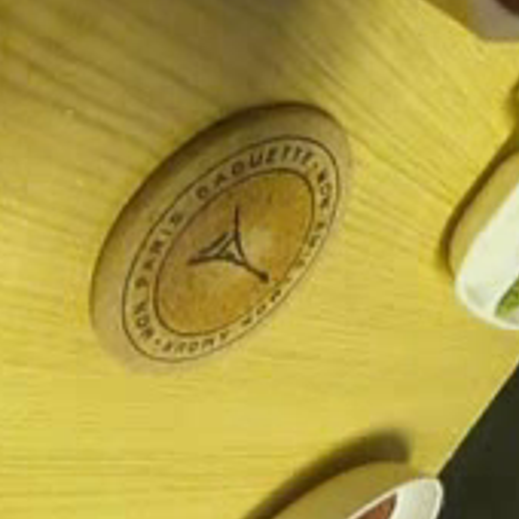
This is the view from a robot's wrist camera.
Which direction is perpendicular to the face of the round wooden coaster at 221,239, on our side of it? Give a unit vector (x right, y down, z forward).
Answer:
[0.65, 0.48, -0.59]
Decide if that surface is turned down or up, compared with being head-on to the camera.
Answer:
Down.
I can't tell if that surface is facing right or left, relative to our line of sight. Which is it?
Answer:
Right.
